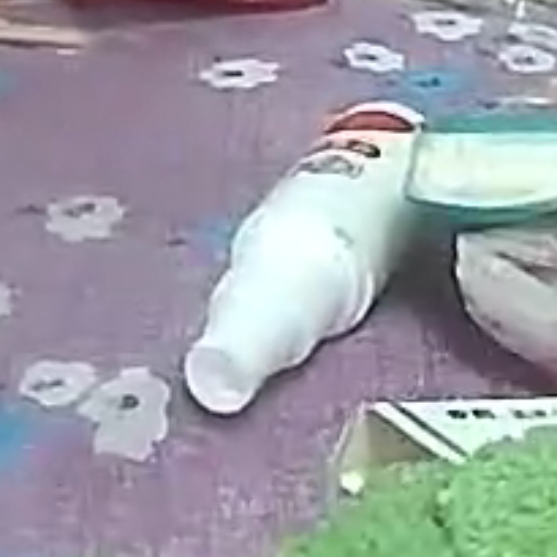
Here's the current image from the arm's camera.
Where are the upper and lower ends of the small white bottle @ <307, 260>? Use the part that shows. <406, 109> and <209, 413>
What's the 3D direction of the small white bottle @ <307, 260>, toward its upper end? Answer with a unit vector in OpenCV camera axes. (0.41, -0.62, 0.67)
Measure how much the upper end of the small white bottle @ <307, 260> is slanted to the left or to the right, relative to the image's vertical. 33° to the right
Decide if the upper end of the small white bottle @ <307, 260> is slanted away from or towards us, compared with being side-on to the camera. away from us
